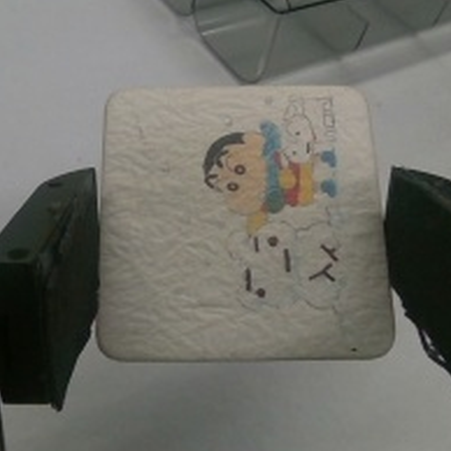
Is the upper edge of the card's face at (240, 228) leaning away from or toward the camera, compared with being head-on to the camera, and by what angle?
Away from the camera by 12 degrees

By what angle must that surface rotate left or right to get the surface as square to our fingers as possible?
Turn it right by 1 degree

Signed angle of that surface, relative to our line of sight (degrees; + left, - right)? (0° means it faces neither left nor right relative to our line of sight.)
-5

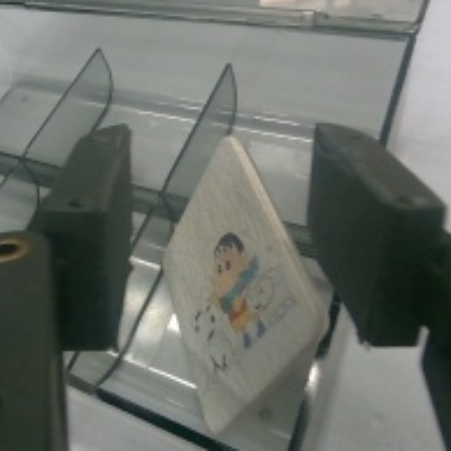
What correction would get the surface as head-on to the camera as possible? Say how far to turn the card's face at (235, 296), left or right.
Turn it right by 57 degrees

